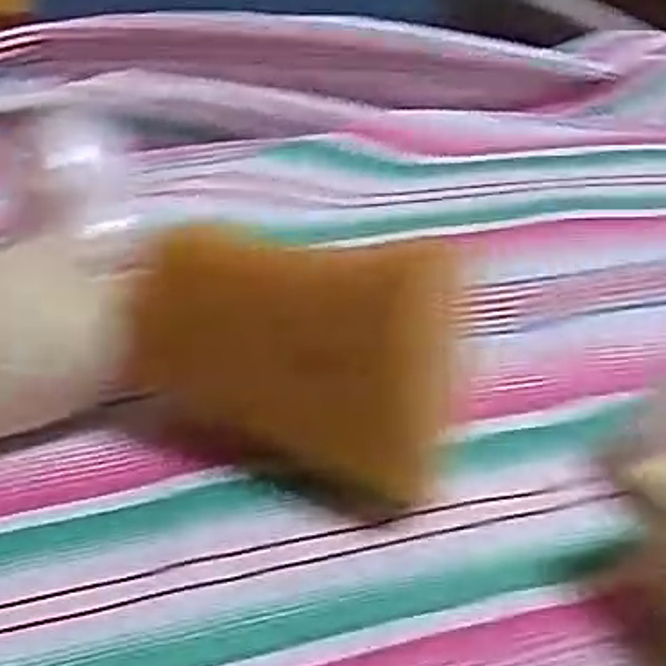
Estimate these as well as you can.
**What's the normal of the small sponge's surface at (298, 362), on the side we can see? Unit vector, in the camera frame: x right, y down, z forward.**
(-0.38, 0.02, -0.92)

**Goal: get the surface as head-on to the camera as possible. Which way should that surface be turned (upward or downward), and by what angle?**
Turn it up by 3°.

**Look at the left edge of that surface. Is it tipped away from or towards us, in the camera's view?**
Away.

